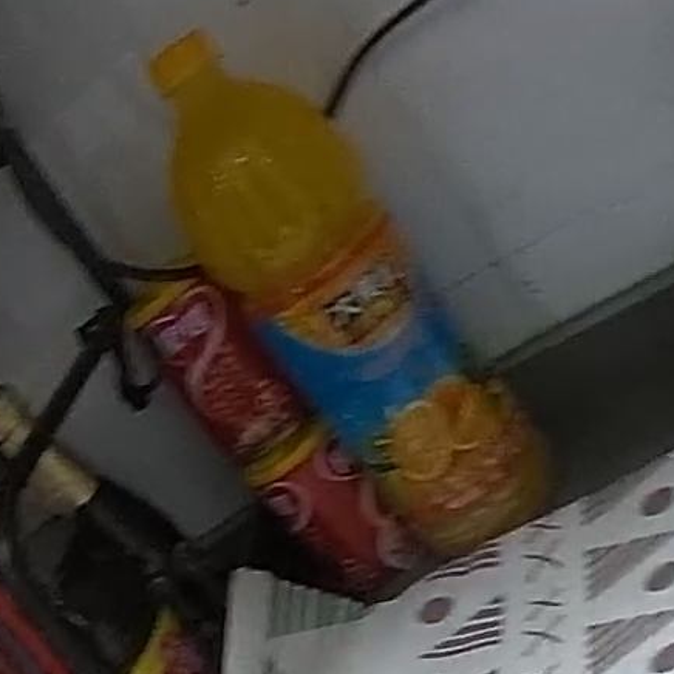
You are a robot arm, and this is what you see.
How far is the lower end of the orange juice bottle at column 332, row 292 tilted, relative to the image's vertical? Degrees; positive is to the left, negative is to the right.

-33

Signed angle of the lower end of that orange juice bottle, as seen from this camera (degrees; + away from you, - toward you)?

11

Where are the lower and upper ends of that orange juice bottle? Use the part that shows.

column 505, row 538 and column 177, row 38

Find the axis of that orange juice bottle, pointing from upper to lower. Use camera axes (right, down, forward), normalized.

(0.57, 0.79, 0.21)

